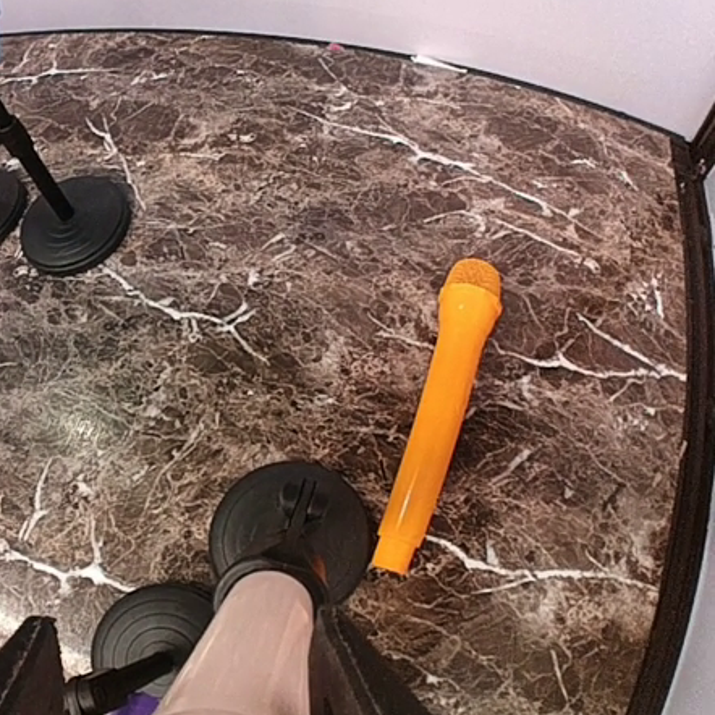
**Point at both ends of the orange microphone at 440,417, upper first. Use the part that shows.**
480,260 and 387,570

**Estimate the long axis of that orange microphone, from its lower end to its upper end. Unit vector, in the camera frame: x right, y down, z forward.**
x=0.31, y=-0.90, z=0.30

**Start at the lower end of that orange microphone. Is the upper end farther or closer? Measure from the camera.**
Farther

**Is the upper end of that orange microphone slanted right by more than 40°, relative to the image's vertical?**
No

